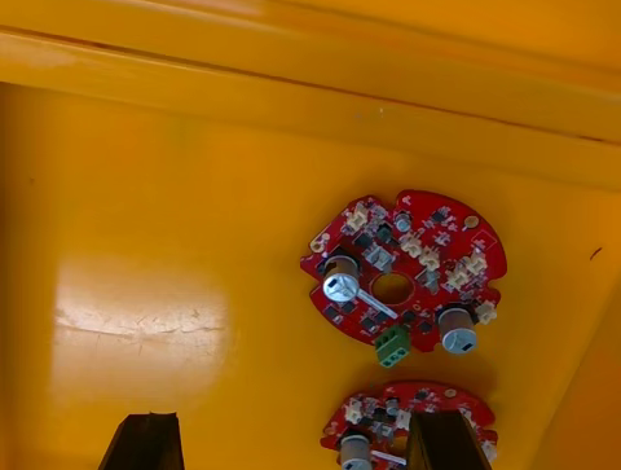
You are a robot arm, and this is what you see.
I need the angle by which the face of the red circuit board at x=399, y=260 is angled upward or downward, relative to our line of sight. Down by 37 deg
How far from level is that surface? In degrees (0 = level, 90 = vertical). 9 deg
